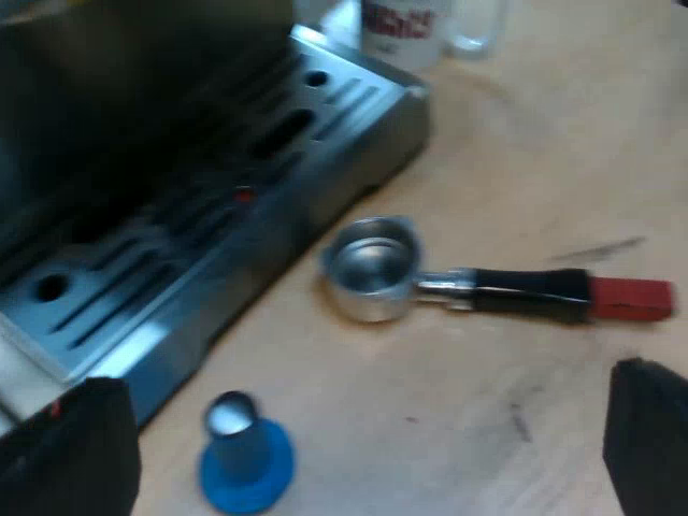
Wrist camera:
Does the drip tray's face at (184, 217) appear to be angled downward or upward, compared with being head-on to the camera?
upward
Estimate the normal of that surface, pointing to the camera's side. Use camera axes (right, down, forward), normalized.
x=-0.01, y=-0.62, z=-0.79
